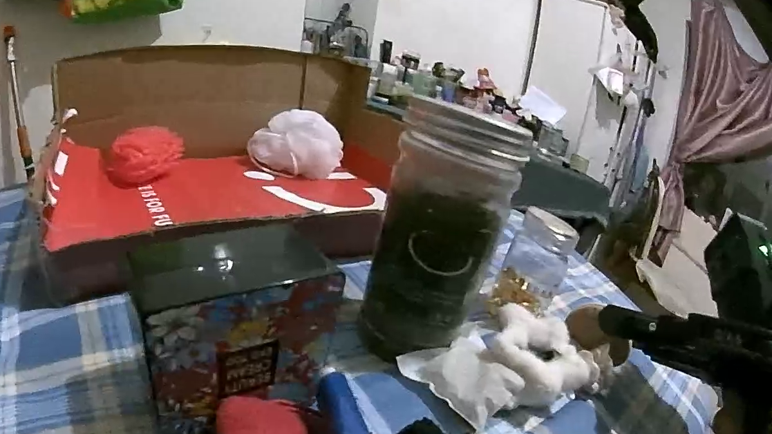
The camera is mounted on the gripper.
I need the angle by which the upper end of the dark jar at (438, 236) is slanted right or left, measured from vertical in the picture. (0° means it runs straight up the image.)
right by 19°
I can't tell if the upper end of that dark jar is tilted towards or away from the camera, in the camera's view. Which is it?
towards
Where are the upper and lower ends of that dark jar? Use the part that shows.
(476, 108) and (390, 362)
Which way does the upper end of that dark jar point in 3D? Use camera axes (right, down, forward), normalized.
x=0.27, y=-0.92, z=-0.30
